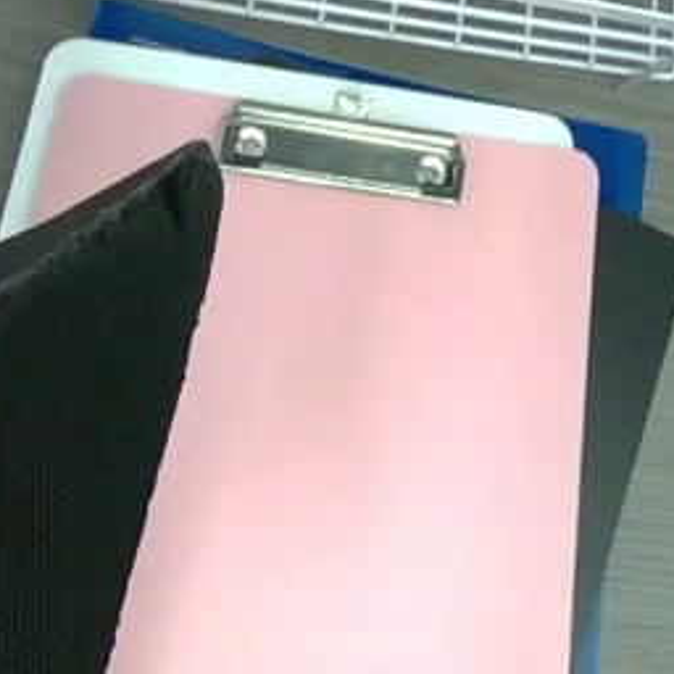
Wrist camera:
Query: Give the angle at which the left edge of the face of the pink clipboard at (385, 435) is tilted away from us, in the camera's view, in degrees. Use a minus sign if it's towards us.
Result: -10
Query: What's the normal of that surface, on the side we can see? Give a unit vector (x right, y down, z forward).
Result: [0.12, -0.08, -0.99]
